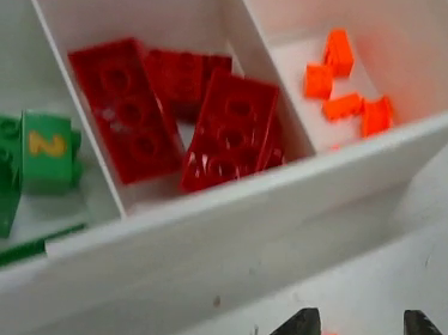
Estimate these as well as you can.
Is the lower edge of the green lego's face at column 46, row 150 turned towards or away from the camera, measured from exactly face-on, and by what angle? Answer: Towards by 19 degrees.
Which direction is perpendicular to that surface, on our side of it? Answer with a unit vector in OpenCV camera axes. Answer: x=0.36, y=-0.31, z=-0.88
